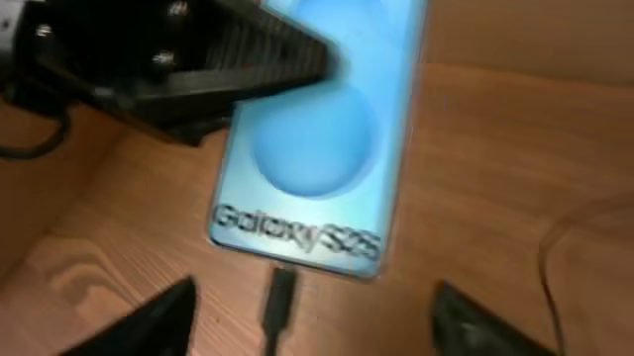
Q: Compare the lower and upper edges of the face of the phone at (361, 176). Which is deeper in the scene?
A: Upper.
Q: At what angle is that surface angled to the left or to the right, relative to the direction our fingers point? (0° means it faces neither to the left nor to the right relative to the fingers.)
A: Left by 11°.
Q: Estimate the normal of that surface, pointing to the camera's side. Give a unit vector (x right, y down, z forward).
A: [-0.15, -0.19, -0.97]
